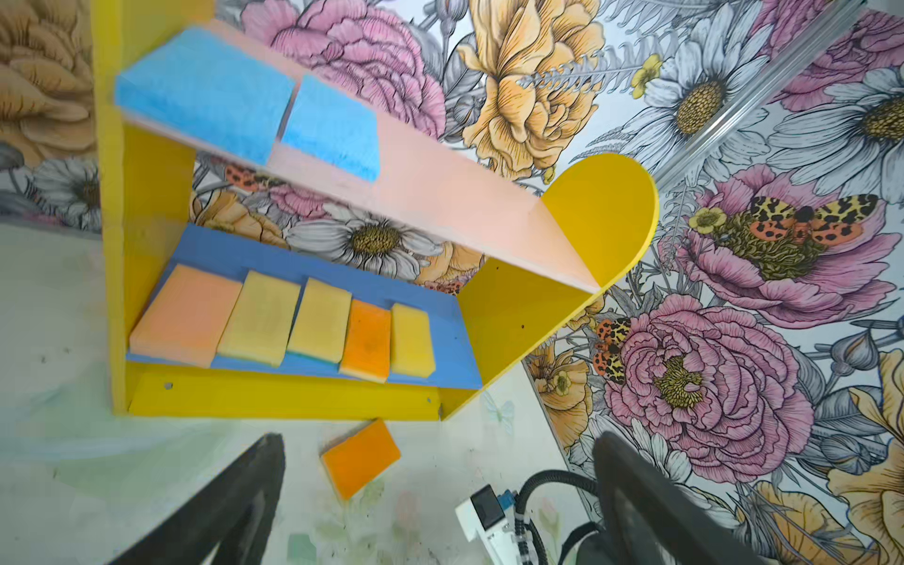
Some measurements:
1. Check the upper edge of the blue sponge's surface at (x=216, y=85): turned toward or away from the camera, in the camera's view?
away
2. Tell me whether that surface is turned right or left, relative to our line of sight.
right
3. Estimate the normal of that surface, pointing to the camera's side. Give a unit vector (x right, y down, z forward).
(0.55, -0.63, -0.54)
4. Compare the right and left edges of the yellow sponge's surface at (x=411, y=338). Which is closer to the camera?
left
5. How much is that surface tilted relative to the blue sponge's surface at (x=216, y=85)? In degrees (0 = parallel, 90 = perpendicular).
1 degree
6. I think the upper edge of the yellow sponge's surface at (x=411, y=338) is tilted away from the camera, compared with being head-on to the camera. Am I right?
yes
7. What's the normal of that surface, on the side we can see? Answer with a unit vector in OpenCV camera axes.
(0.54, -0.63, -0.55)
